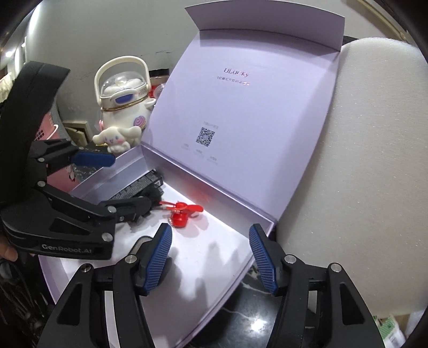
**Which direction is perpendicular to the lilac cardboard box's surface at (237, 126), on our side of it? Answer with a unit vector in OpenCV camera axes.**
[-0.44, -0.04, -0.90]

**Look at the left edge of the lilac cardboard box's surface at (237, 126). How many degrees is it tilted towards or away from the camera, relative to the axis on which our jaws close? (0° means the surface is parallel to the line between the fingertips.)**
away by 27°

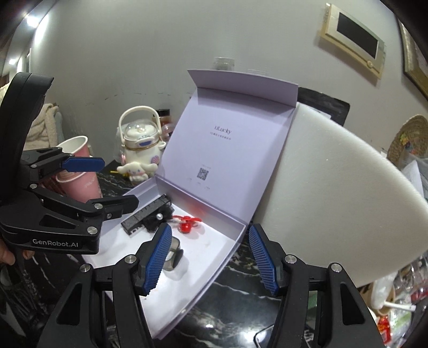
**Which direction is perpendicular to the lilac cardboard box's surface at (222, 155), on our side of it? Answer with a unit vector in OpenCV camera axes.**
[-0.38, -0.17, -0.91]

